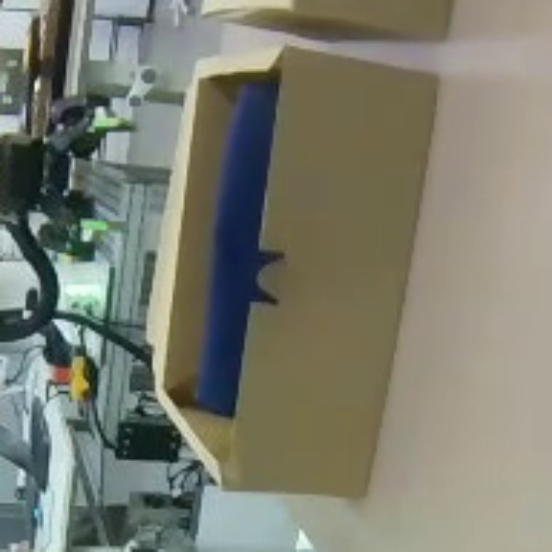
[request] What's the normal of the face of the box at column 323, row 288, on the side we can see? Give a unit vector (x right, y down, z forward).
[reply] x=0.28, y=0.16, z=-0.95
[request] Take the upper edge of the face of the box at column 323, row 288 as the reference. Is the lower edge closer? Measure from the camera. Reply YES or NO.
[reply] NO
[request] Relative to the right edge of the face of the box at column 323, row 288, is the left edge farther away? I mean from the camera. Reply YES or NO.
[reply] NO
